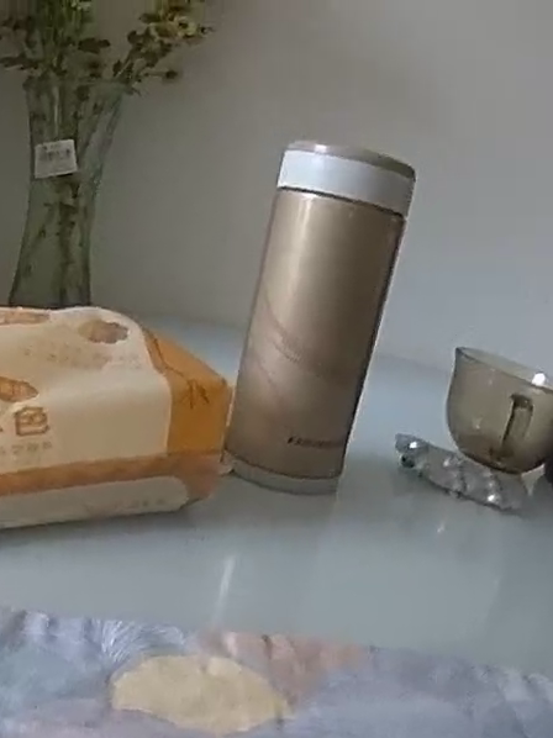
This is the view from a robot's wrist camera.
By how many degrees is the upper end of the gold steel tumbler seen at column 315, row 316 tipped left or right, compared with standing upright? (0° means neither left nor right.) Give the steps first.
Ends: upper column 351, row 148; lower column 278, row 489
Axis, lower to upper (right, down, forward): [0.19, -0.96, -0.20]
Up: [0.22, -0.96, -0.20]
Result: 1 deg left
